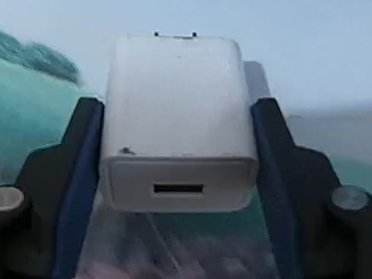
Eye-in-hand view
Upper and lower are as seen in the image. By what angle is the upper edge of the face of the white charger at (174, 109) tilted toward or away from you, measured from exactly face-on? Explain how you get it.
Normal (right, down, forward): [-0.01, -0.48, -0.88]
Result: 32 degrees away.
